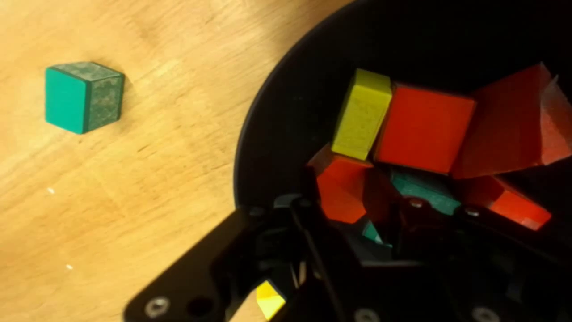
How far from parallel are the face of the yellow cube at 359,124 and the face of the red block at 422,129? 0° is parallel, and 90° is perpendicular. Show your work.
Normal (right, down, forward): (-0.15, 0.43, -0.89)
Other normal: (0.03, 0.39, -0.92)
Result: 11°
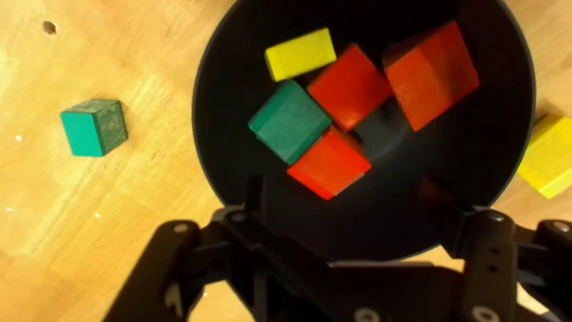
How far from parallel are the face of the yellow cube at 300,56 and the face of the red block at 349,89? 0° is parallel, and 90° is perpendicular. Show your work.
Normal (right, down, forward): (0.06, 0.45, -0.89)
Other normal: (0.03, 0.44, -0.90)
Result: 2°
